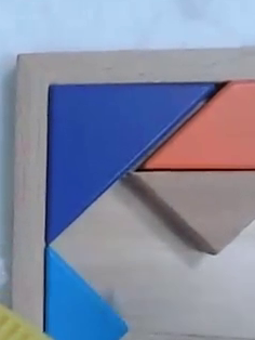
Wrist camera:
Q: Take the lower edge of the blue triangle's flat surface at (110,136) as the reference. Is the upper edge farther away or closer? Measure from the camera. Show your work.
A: Normal (right, down, forward): (0.17, -0.10, -0.98)
Result: Farther away.
